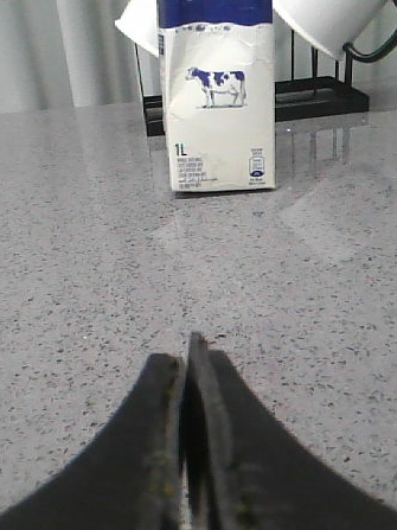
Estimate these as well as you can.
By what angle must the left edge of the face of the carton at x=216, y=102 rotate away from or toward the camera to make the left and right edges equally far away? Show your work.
Normal (right, down, forward): [-0.04, 0.46, -0.89]
Result: Turn it 1 degree toward the camera

